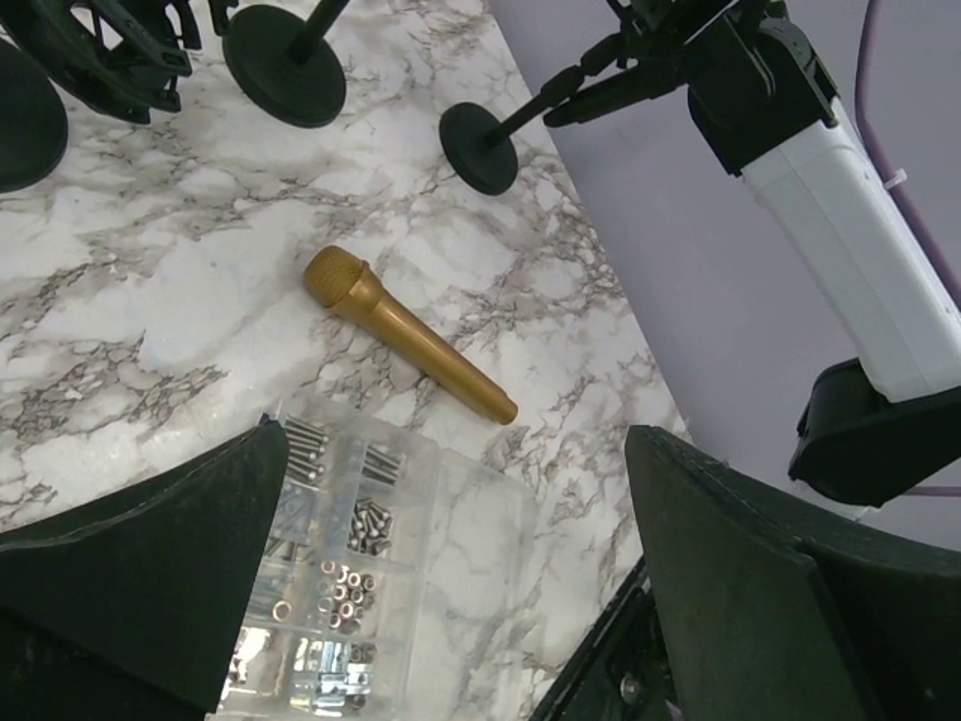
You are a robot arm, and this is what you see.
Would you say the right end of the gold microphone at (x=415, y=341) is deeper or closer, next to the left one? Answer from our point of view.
deeper
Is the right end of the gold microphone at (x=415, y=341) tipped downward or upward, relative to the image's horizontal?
down
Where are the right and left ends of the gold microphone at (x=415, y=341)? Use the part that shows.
(x=513, y=420) and (x=313, y=259)
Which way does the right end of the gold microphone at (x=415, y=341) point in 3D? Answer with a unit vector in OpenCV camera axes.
[0.64, 0.55, 0.53]
